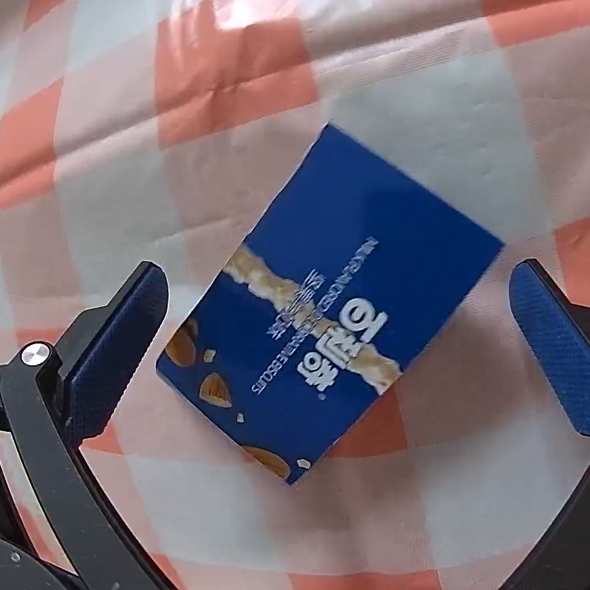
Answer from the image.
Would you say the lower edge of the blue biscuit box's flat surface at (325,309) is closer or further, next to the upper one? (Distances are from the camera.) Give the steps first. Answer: Normal (right, down, forward): [-0.33, 0.13, -0.93]
Result: further
